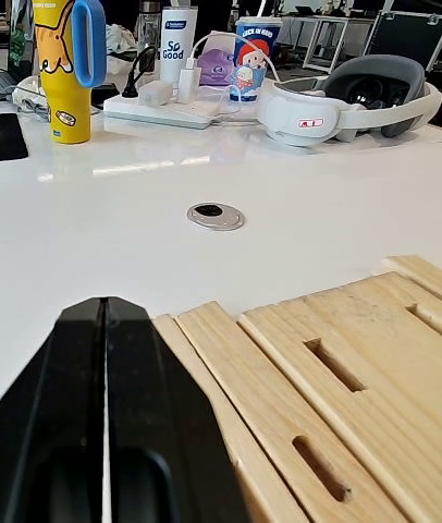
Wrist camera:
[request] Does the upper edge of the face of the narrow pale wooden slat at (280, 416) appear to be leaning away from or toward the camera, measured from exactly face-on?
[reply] away
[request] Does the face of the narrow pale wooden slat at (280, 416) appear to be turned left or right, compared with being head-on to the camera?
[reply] right
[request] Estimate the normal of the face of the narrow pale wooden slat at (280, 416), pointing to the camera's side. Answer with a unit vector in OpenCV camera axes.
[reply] (0.23, -0.81, -0.53)
